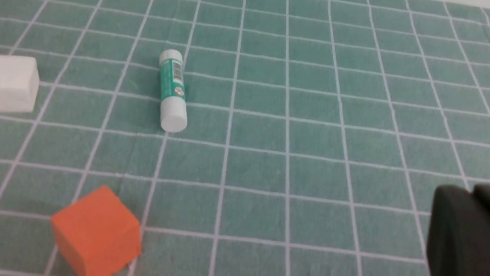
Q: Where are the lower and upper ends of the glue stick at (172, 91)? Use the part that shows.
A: (173, 132) and (171, 49)
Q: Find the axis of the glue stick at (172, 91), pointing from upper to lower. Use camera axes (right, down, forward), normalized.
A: x=0.13, y=0.74, z=-0.66
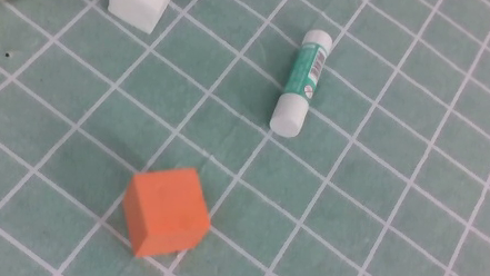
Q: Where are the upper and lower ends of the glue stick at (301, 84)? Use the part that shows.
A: (323, 31) and (280, 136)
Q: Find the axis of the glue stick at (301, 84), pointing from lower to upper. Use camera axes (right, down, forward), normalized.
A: x=0.32, y=-0.74, z=0.59
